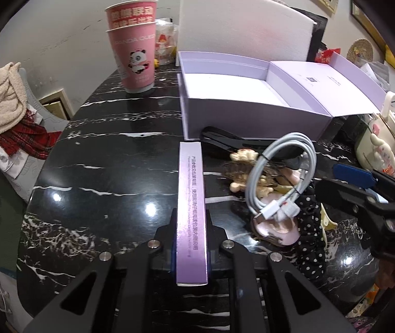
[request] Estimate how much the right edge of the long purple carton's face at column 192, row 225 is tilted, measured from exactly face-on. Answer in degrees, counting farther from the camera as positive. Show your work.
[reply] Normal (right, down, forward): [0.04, -0.58, -0.81]
Result: 1
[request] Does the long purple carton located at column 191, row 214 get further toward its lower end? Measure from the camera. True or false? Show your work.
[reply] Ends: lower column 191, row 286; upper column 190, row 142
Axis, upper to lower (right, down, forward): [0.03, 0.81, -0.58]
Result: false
